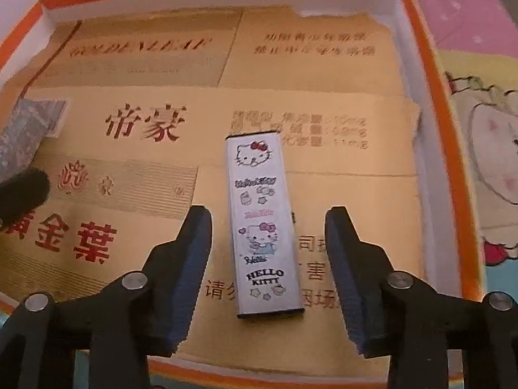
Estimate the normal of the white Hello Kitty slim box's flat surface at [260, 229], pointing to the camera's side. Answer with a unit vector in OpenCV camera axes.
[-0.14, -0.39, -0.91]
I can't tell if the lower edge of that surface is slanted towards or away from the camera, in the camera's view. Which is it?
towards the camera
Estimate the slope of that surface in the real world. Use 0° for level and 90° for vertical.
4 degrees
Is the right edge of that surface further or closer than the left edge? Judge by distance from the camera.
closer
